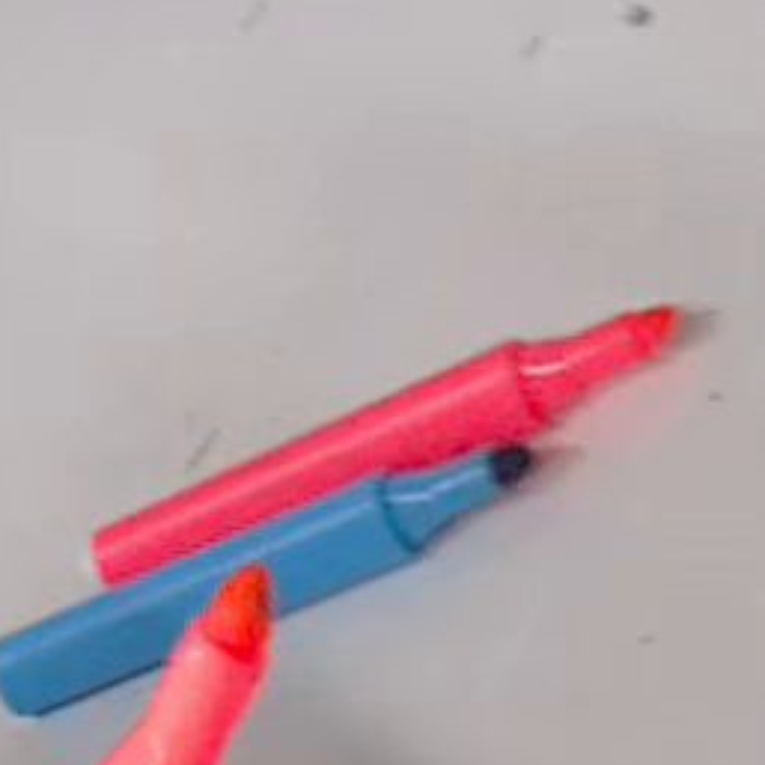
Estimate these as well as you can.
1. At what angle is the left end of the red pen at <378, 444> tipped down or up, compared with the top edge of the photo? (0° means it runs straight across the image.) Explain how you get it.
Ends: left <92, 555>; right <680, 327>
Result: down by 21 degrees
